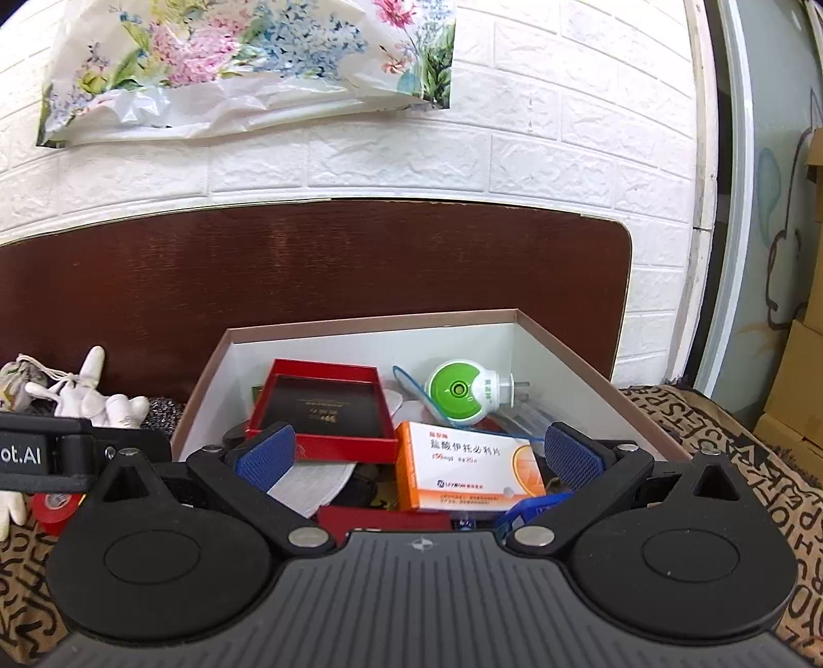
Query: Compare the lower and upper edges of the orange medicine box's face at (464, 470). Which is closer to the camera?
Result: the lower edge
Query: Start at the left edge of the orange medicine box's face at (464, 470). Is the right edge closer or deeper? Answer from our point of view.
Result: deeper
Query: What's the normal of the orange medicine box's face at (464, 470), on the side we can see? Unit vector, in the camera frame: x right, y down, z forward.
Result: [0.41, -0.70, -0.58]
